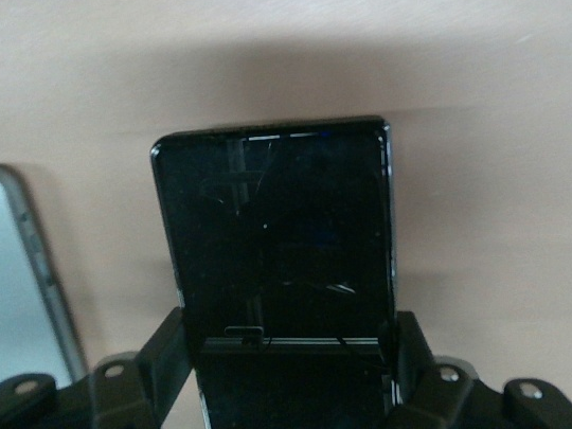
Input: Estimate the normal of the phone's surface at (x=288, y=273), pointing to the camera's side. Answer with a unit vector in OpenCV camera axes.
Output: (-0.14, 0.33, -0.93)
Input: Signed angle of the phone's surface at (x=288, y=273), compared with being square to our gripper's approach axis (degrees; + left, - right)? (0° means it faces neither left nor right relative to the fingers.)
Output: 4
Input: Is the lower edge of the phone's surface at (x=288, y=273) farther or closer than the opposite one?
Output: farther
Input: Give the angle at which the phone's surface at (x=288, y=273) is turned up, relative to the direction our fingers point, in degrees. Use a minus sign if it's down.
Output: -7
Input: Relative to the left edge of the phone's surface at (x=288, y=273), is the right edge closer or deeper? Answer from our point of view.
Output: closer
